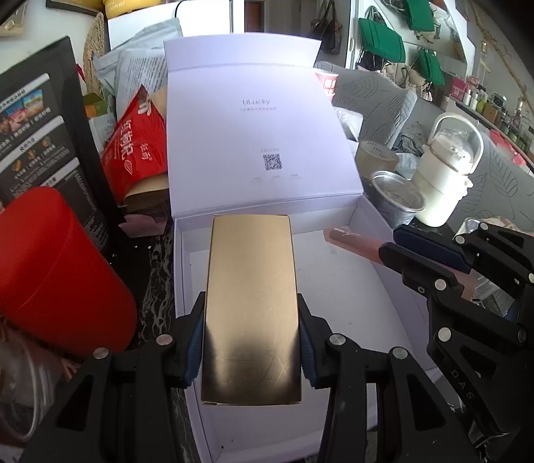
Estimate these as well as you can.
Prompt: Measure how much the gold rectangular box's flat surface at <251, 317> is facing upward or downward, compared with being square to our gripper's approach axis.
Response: 45° upward.

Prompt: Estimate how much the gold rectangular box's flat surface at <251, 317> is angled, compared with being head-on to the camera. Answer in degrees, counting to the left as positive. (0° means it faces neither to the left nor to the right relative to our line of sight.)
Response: -1

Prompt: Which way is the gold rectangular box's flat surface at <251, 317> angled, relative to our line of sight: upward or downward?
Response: Upward.

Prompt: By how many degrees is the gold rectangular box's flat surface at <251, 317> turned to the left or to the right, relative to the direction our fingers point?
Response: 1° to the left.

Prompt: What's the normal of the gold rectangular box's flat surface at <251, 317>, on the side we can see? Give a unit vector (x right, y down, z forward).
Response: (0.08, -0.53, -0.85)

